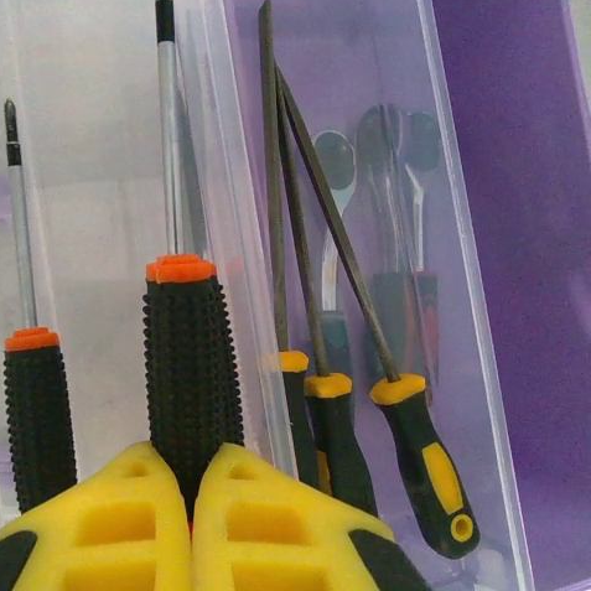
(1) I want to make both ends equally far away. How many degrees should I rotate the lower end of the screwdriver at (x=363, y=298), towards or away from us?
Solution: turn it 5° towards us
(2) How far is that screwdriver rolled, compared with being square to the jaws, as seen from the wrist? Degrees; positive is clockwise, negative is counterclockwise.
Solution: -22
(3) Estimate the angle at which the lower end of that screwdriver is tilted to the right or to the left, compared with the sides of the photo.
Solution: 21° to the right
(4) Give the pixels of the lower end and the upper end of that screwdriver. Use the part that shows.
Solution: (x=460, y=557) and (x=275, y=69)
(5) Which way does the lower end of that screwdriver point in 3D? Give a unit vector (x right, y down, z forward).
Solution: (0.34, 0.94, 0.01)
